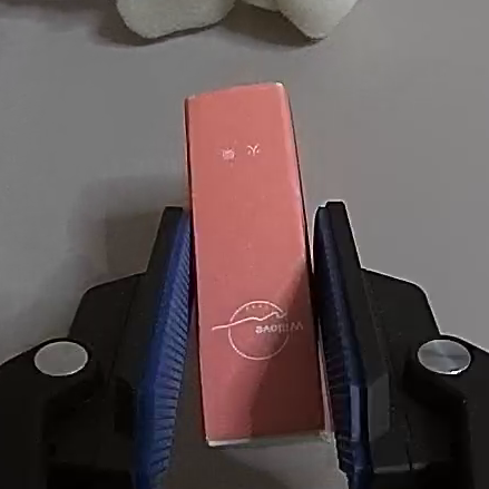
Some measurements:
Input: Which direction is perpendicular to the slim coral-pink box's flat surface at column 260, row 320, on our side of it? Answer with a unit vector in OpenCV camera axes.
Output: (-0.13, -0.37, -0.92)
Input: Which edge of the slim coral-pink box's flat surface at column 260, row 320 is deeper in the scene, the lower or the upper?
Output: upper
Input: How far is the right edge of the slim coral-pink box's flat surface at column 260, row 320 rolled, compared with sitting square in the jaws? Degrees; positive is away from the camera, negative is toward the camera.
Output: -7
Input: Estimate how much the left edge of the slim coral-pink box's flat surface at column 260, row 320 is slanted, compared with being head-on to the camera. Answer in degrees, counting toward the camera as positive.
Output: -7
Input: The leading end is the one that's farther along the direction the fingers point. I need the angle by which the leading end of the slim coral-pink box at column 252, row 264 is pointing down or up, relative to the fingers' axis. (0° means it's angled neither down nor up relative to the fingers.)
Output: up by 36 degrees
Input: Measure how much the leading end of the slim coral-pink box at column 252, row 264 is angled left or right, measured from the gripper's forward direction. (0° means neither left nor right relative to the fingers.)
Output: left by 3 degrees
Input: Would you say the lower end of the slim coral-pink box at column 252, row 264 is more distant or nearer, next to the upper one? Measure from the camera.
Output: nearer
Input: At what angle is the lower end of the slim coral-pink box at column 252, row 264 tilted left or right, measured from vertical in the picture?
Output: right by 2 degrees
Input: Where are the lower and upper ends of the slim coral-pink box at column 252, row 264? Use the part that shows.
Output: column 259, row 442 and column 245, row 85
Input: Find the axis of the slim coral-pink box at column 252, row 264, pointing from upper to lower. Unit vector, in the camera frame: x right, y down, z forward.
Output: (0.03, 0.92, -0.40)
